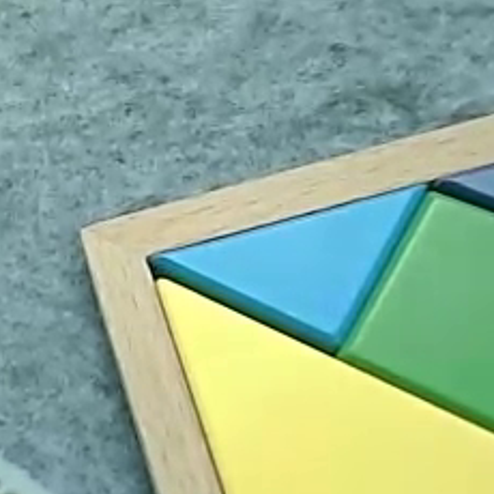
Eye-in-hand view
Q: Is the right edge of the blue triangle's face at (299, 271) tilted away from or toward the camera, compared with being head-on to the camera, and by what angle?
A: Away by 5°.
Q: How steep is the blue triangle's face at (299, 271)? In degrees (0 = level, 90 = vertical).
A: 0°.
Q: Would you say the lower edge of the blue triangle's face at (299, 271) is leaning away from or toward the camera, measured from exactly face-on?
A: Toward.
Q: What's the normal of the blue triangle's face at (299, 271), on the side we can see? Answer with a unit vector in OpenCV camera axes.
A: x=0.03, y=-0.46, z=-0.89
